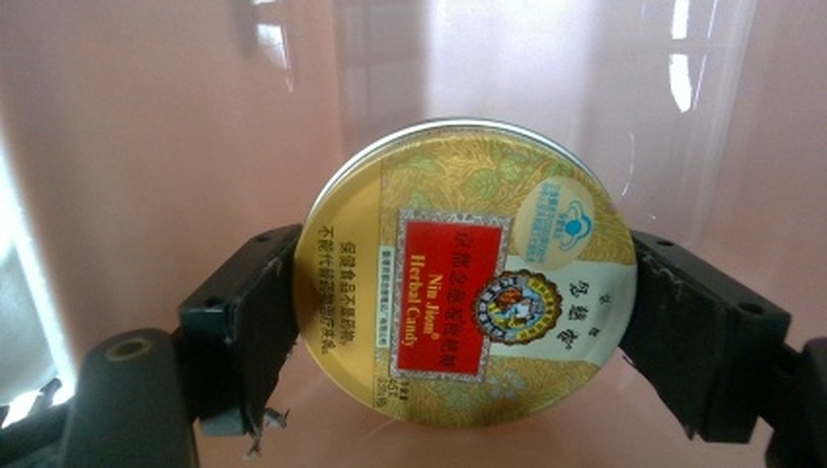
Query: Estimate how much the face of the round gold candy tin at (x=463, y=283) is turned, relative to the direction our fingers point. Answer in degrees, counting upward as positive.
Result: -4
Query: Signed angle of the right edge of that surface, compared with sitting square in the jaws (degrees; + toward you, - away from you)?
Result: 2
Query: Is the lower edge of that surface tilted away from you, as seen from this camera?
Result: Yes
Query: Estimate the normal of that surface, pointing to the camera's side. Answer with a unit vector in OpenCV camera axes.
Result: x=-0.04, y=0.36, z=-0.93
